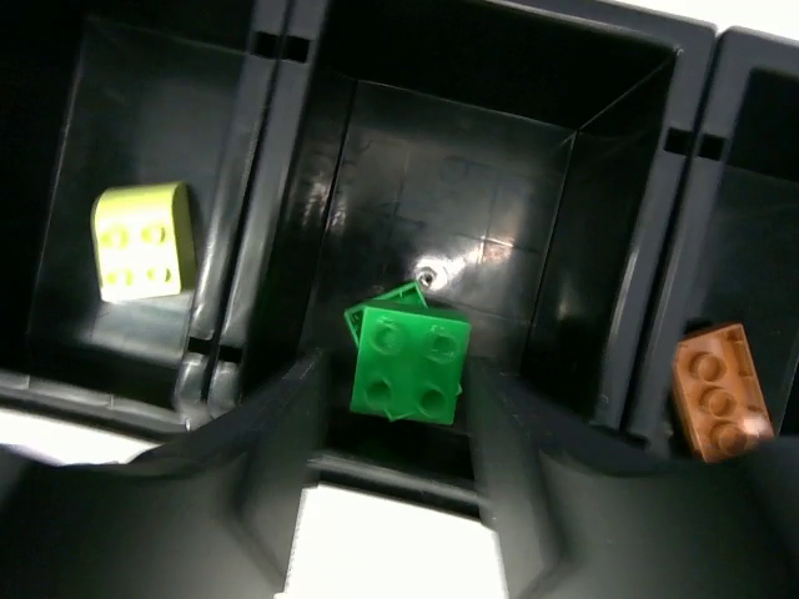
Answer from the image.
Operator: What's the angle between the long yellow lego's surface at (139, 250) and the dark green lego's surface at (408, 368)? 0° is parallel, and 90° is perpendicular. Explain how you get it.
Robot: Normal (right, down, forward): (0.02, 0.04, -1.00)
Other normal: (-0.05, 0.07, -1.00)
Result: 5°.
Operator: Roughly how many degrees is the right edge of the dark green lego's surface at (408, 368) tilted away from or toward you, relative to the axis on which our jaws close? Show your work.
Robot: Normal (right, down, forward): (-0.05, 0.07, -1.00)
Line between the fingertips: (1.00, -0.01, -0.01)
Result: Toward by 2°.
